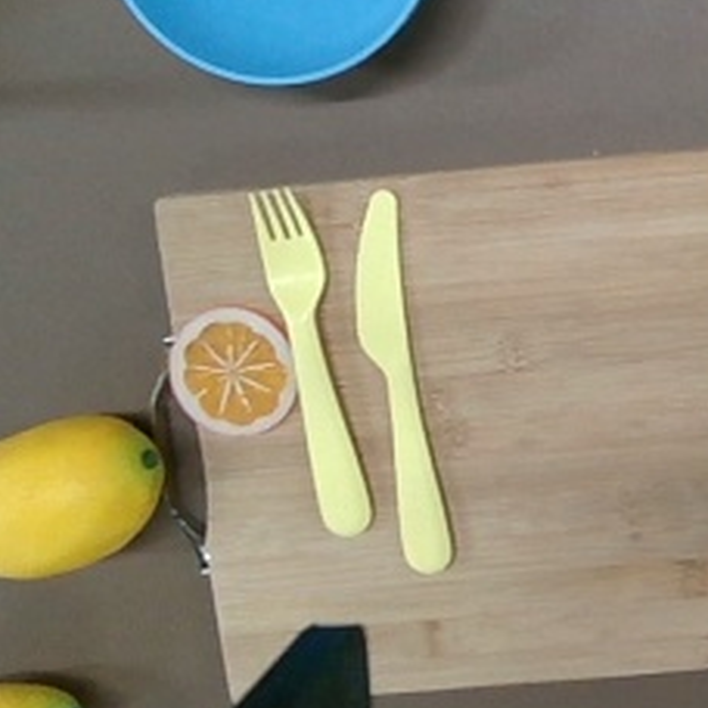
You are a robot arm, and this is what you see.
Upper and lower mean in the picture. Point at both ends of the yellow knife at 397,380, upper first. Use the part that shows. 363,192 and 433,572
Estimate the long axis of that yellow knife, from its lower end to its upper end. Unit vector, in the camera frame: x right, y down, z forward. x=-0.19, y=-0.96, z=-0.18
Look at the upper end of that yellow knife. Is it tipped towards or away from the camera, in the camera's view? towards the camera
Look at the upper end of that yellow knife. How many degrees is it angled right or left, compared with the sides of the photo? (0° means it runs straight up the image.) left by 10 degrees
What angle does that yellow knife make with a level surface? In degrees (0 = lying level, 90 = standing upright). 0 degrees
